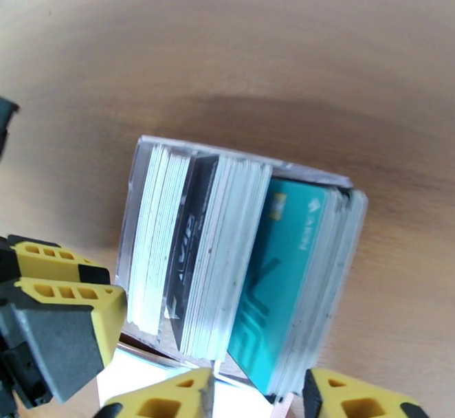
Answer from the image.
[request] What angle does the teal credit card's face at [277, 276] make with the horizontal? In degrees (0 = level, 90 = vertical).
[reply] 50°
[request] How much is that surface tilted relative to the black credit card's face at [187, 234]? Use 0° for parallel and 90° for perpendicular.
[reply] 2°
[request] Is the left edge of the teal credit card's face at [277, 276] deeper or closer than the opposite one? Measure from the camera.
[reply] deeper
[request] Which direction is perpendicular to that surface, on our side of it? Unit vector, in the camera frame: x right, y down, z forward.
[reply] [-0.84, -0.16, -0.51]
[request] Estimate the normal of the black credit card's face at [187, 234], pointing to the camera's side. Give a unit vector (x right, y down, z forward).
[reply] [-0.82, -0.15, -0.55]
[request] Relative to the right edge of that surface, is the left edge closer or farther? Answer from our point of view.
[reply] farther
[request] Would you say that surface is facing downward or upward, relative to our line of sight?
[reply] upward
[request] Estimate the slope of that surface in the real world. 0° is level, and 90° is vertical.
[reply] 47°
